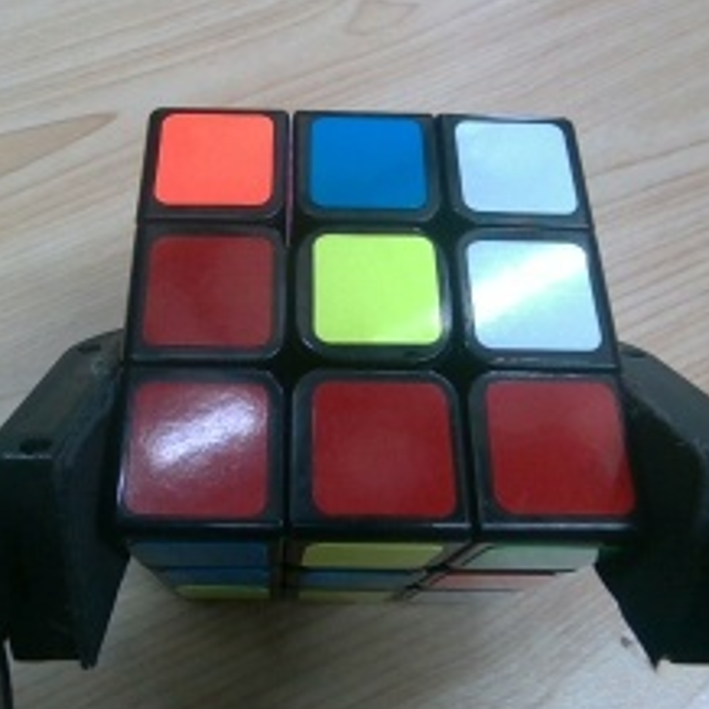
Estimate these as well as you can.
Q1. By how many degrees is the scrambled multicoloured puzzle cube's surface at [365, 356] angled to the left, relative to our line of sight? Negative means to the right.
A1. -8

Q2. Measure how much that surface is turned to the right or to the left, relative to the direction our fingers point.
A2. 1 deg right.

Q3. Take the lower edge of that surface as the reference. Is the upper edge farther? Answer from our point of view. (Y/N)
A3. Y

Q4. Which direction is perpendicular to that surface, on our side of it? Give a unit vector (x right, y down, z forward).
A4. x=0.11, y=-0.40, z=-0.91

